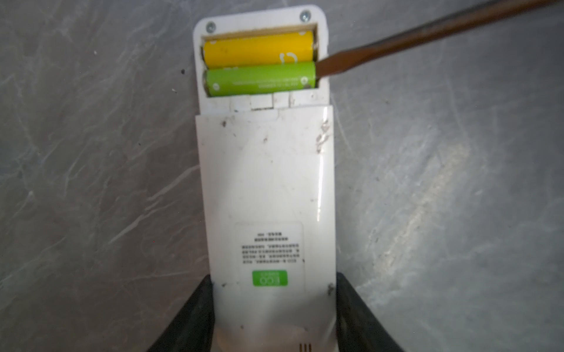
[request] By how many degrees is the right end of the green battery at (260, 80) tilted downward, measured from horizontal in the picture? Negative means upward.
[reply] -5
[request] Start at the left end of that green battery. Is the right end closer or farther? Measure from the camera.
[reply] Closer.
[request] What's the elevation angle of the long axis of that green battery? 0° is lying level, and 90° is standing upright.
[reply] 6 degrees.
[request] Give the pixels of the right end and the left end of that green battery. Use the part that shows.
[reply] (315, 75) and (204, 85)
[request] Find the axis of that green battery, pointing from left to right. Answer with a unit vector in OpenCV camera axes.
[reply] [1.00, -0.03, -0.07]
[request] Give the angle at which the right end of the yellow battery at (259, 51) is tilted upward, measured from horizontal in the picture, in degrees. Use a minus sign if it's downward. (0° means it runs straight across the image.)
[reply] 6
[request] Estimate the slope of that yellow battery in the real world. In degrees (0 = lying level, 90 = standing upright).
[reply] 6 degrees.
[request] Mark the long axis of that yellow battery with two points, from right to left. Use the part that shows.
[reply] (313, 45) and (203, 56)
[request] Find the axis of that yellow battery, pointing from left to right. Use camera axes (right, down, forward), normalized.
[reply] [1.00, -0.04, -0.06]
